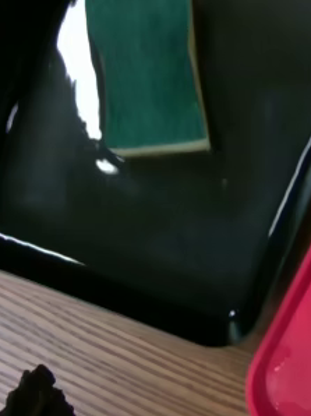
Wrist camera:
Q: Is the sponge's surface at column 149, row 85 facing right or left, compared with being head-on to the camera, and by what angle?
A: left by 11°
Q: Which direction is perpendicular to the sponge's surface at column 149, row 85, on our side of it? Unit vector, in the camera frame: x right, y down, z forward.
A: [-0.19, 0.02, -0.98]
